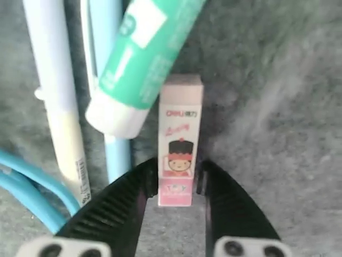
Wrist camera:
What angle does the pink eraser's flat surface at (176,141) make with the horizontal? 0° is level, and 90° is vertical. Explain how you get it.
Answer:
Normal (right, down, forward): [-0.06, 0.52, -0.85]
Up: [-0.06, 0.49, -0.87]
Result: 2 deg
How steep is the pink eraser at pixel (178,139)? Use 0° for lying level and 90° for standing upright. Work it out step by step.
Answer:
Ends: upper (182,73); lower (173,206)
Axis, lower to upper (right, down, forward): [0.04, -0.85, -0.52]
Up: [-0.06, 0.49, -0.87]
Result: 2 deg
